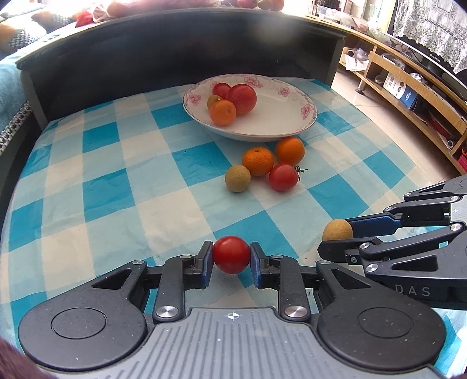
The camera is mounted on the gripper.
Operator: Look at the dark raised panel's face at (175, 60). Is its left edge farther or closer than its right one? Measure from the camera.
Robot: Closer.
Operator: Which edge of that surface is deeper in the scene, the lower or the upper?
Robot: Lower.
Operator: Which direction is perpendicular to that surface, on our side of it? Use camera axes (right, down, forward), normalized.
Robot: x=0.35, y=0.77, z=-0.54
